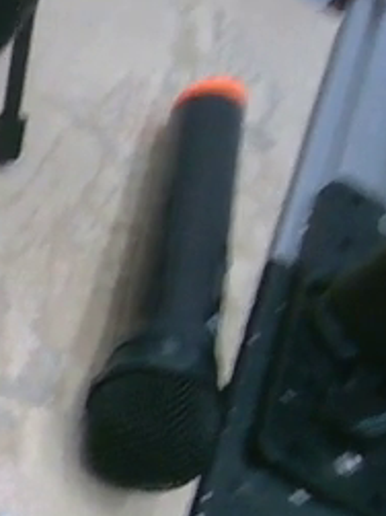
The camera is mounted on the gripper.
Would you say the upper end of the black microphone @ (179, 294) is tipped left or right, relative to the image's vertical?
right

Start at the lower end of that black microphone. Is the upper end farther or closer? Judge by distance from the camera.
farther

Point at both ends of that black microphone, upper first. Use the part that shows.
(222, 77) and (140, 489)

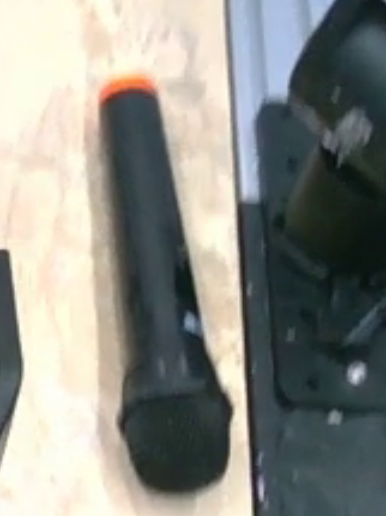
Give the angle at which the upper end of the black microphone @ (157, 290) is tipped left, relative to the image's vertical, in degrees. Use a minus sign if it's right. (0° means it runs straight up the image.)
8

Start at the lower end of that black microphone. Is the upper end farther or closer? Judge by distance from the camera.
farther

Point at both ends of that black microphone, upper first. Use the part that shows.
(128, 77) and (183, 492)

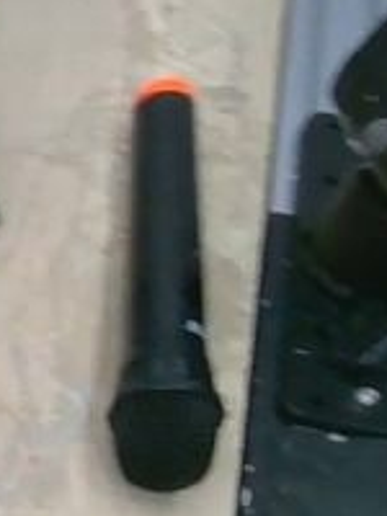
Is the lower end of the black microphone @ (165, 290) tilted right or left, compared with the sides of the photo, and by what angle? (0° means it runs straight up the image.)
right by 1 degree

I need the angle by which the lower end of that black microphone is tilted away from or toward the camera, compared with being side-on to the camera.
toward the camera by 45 degrees

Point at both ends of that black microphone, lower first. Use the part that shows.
(168, 491) and (161, 79)

